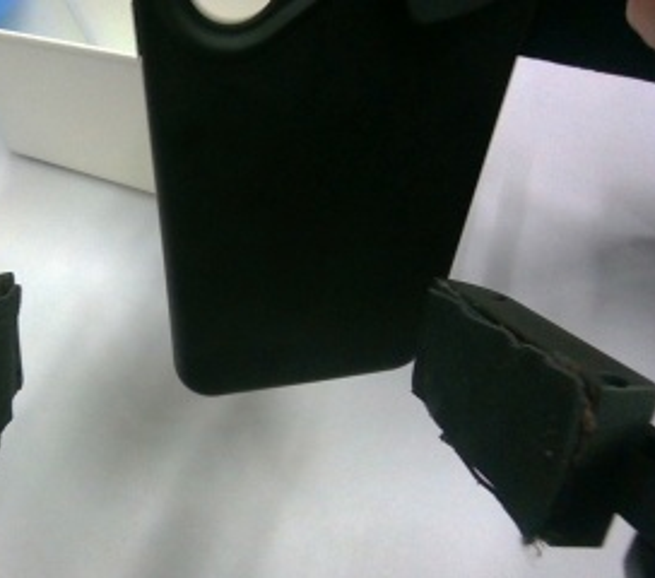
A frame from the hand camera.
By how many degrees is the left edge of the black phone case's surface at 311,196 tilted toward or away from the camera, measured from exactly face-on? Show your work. Normal (right, down, forward): (0.30, 0.59, -0.75)
Result: toward by 19 degrees
